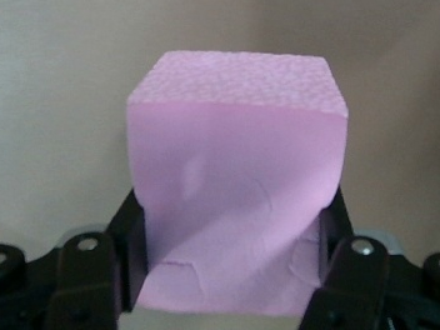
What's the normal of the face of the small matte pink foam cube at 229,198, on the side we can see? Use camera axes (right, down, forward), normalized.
(-0.09, 0.45, -0.89)

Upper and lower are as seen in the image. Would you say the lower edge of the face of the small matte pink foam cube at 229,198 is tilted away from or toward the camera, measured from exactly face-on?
Away from the camera

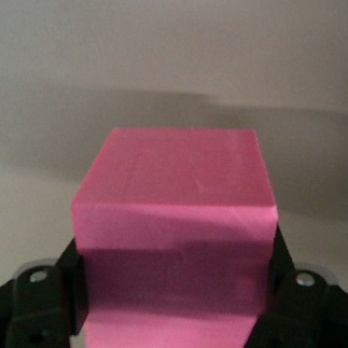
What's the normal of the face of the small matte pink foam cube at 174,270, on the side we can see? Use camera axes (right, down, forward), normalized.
(-0.08, 0.49, -0.87)

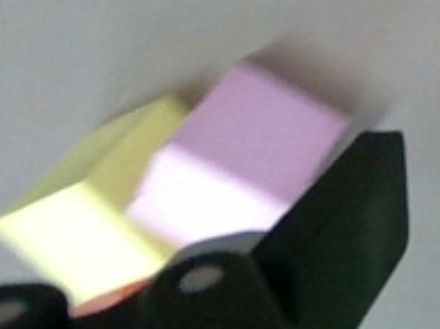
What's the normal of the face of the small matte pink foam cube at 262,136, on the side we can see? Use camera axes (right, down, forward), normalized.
(0.24, -0.51, -0.83)

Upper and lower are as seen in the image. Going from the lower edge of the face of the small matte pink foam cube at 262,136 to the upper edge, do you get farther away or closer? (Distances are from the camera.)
Farther away

